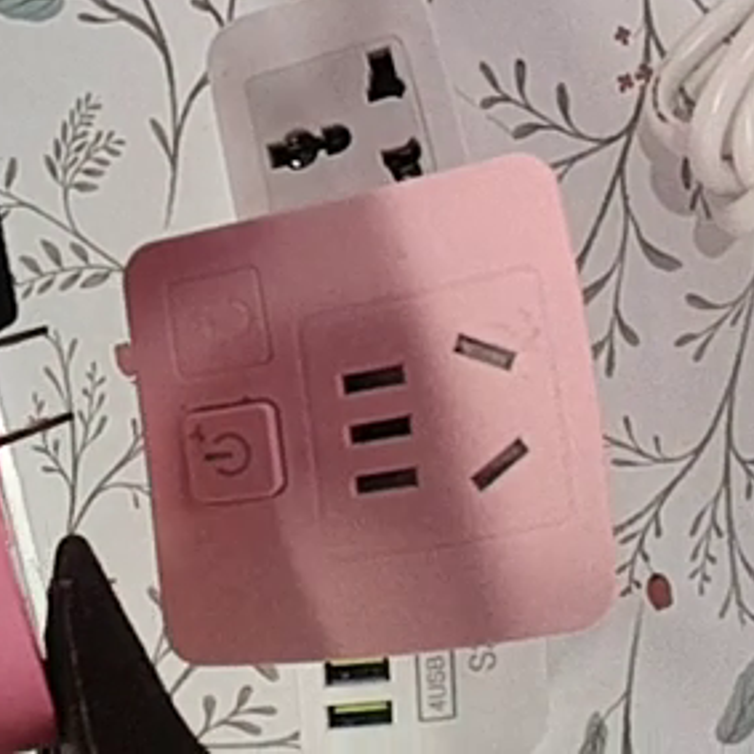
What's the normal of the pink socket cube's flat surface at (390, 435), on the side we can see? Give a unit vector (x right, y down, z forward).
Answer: (-0.11, 0.06, -0.99)
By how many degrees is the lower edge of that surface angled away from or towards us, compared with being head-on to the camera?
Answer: 7 degrees away from us.
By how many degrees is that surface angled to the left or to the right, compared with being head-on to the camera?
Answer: 5 degrees to the left.
